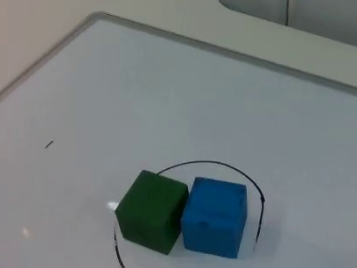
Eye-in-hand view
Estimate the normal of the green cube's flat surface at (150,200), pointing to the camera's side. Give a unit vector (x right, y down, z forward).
x=-0.11, y=-0.65, z=-0.75
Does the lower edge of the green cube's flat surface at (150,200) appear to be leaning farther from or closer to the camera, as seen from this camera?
closer
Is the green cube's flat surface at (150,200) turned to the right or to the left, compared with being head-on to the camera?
left
